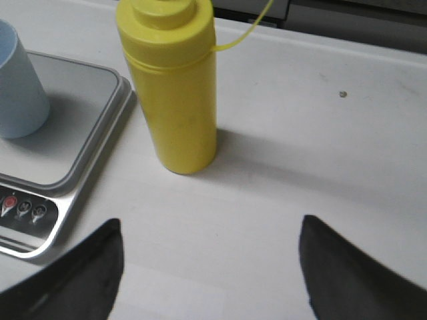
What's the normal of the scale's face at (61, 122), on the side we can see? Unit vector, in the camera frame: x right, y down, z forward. x=-0.03, y=-0.46, z=-0.89
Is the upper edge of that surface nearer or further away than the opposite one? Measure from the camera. further away
